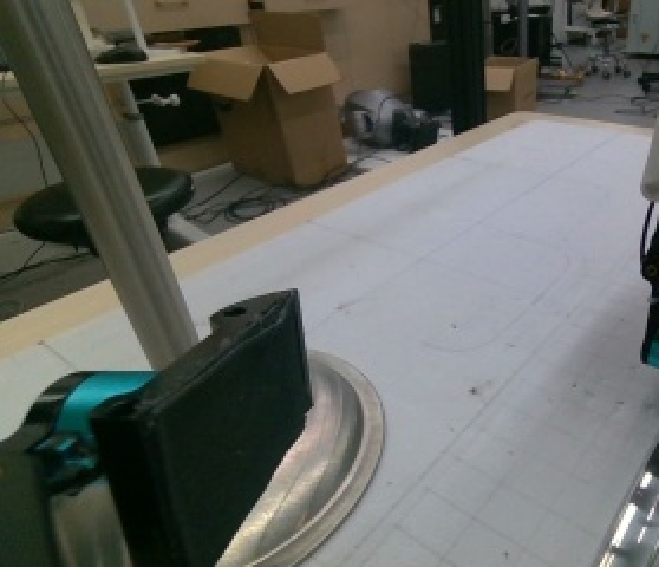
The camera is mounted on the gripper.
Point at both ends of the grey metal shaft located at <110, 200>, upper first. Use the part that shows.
<23, 0> and <177, 361>

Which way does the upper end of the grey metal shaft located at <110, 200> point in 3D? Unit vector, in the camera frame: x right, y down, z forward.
x=-0.18, y=-0.87, z=-0.45

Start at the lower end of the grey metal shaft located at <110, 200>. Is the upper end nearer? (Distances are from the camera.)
Yes

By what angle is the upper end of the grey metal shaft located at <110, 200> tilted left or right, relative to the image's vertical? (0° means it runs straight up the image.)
23° left

